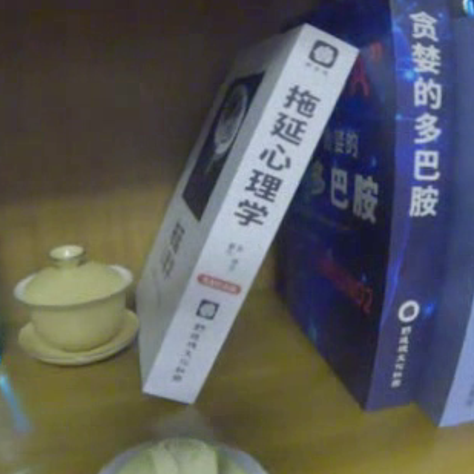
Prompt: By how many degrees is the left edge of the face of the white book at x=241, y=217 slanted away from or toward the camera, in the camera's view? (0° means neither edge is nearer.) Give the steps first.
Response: Normal (right, down, forward): (0.18, 0.18, -0.97)
Result: Toward the camera by 11 degrees.

